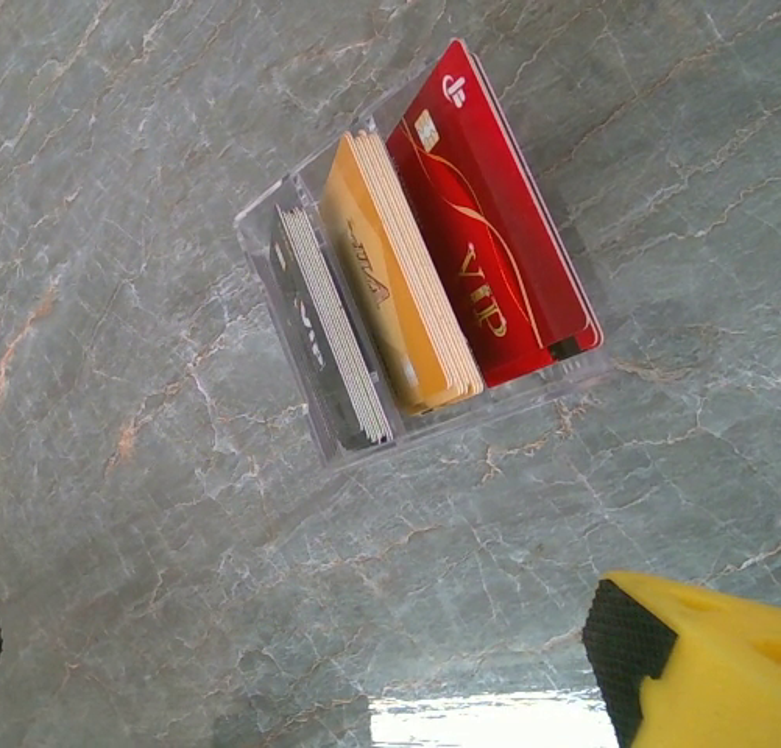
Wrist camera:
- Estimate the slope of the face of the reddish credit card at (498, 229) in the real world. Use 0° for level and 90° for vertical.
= 38°
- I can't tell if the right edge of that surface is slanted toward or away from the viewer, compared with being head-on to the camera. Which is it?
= toward
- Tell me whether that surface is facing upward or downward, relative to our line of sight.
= down
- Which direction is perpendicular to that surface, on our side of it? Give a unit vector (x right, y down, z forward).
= [-0.82, 0.27, -0.50]
